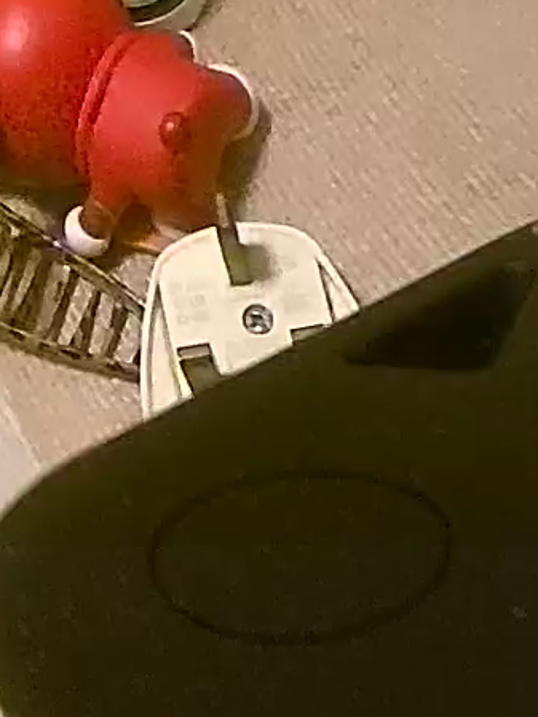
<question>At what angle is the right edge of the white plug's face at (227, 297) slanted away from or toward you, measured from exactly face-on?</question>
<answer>2 deg toward</answer>
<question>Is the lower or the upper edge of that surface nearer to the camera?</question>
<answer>lower</answer>
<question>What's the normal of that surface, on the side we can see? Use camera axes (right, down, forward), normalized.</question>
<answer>x=-0.02, y=-0.40, z=-0.92</answer>
